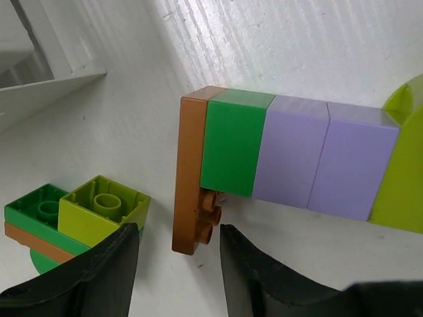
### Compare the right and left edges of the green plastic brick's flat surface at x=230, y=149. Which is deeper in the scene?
left

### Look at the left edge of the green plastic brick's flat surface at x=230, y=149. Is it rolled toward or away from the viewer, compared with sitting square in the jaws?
away

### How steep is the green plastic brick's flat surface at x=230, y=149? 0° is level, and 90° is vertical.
1 degree

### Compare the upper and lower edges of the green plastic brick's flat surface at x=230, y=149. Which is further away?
lower

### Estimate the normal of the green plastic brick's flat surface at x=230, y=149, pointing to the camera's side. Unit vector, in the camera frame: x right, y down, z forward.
[-0.28, 0.28, -0.92]

